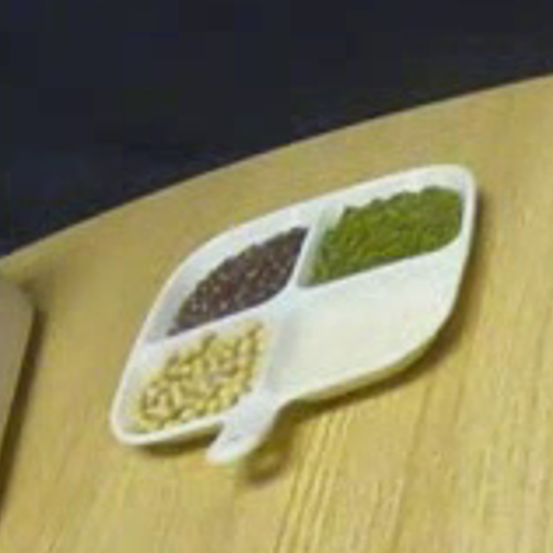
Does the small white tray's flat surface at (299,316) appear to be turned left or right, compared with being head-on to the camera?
Left.
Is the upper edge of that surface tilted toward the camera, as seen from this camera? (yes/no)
No.
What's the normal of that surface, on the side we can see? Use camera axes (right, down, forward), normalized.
x=-0.47, y=-0.74, z=-0.48
